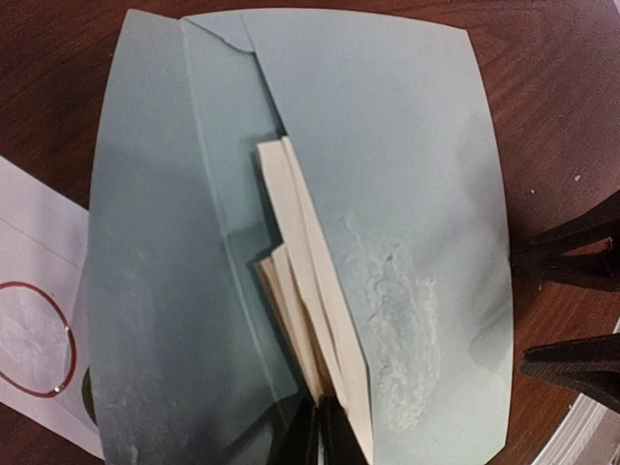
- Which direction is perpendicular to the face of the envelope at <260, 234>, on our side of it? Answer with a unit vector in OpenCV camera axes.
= [0.35, 0.04, -0.94]
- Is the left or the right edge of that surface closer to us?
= The left edge
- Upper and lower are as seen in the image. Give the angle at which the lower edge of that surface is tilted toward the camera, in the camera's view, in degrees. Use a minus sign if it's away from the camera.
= -2
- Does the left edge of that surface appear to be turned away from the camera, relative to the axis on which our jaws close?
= Nope
